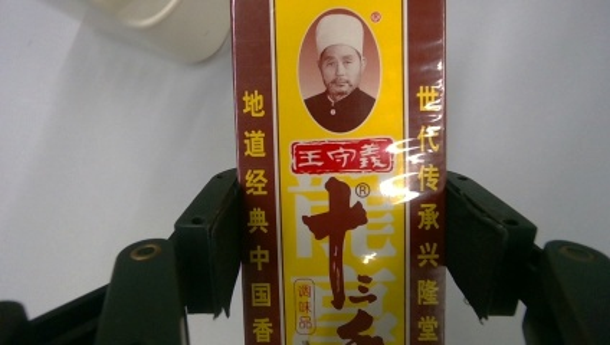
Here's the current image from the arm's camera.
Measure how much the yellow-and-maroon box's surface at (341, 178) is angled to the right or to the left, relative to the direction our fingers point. to the left by 2 deg
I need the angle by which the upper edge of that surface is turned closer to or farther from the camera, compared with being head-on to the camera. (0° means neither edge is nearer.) closer to the camera by 5 deg
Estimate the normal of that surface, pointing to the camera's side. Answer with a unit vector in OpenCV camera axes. x=-0.03, y=0.07, z=-1.00
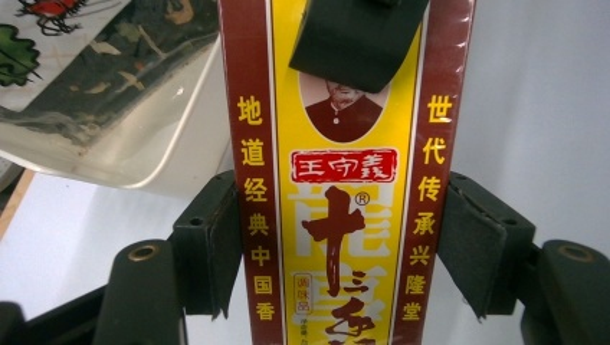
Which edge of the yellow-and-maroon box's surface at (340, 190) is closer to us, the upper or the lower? the upper edge
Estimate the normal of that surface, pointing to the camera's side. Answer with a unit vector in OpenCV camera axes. x=0.00, y=0.31, z=-0.95
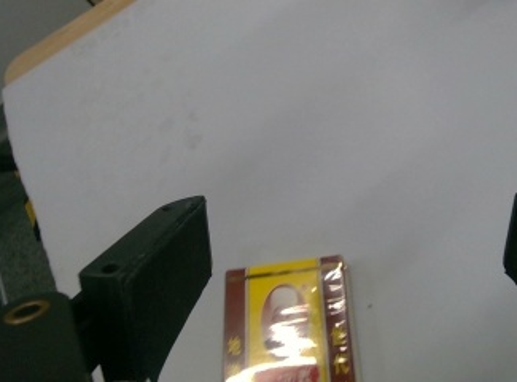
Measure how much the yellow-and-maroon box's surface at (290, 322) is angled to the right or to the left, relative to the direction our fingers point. to the left by 14 deg
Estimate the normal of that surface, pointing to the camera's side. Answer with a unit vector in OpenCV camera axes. x=-0.33, y=-0.43, z=-0.84
